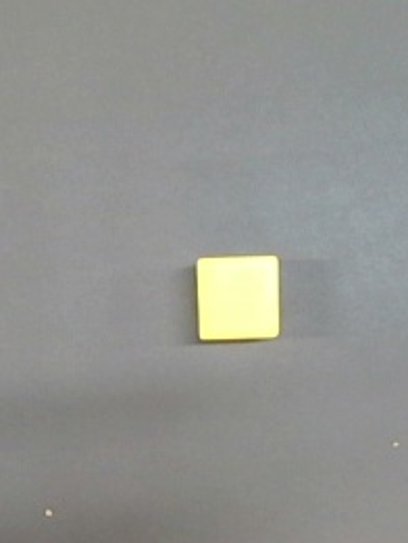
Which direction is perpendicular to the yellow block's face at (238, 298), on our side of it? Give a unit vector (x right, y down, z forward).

(-0.06, -0.02, -1.00)

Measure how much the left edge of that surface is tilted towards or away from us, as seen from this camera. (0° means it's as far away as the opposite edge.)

away from us by 1 degree

